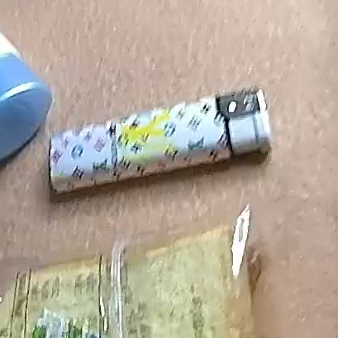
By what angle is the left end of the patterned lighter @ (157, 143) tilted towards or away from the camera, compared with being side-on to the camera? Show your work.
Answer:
Ends: left (45, 170); right (271, 120)
Axis, right to left (right, down, forward): x=-0.95, y=0.19, z=0.24
Result: 15° away from the camera.
